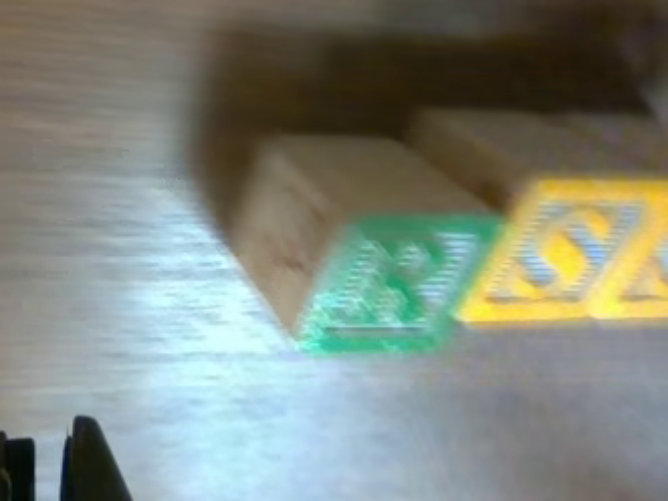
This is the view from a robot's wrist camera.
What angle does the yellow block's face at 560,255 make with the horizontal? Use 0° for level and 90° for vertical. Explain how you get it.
Normal (right, down, forward): x=0.49, y=0.50, z=-0.71
Up: x=0.49, y=0.53, z=-0.69
Result: 2°
